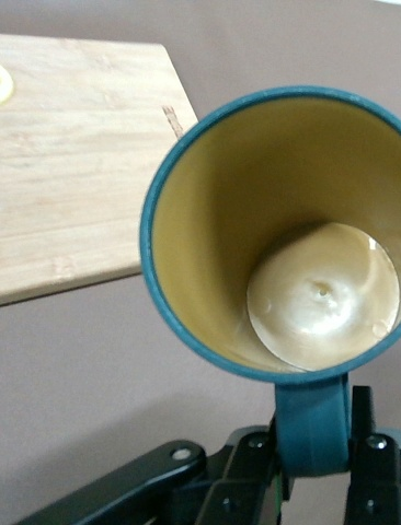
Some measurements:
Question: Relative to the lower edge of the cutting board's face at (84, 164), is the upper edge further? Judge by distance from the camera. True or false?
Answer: true

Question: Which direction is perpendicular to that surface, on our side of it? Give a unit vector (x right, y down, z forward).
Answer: (0.16, -0.45, -0.88)

